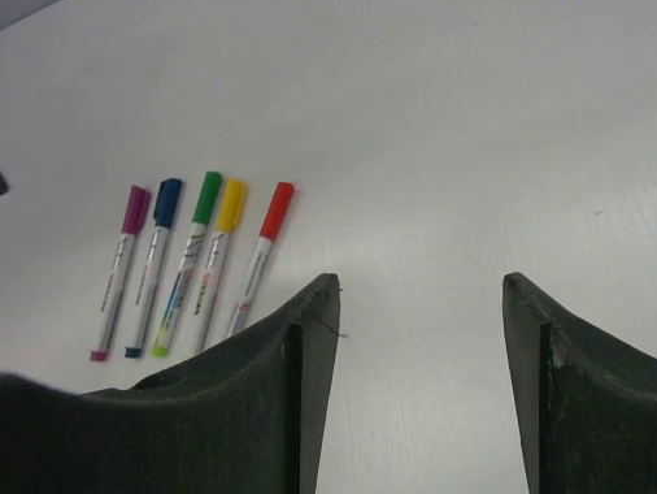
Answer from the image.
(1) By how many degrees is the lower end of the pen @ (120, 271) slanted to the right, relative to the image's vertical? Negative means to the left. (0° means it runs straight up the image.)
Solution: -14
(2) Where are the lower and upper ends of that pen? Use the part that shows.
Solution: (98, 361) and (141, 187)
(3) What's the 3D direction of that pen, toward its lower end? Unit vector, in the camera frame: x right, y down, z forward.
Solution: [-0.13, 0.97, -0.22]
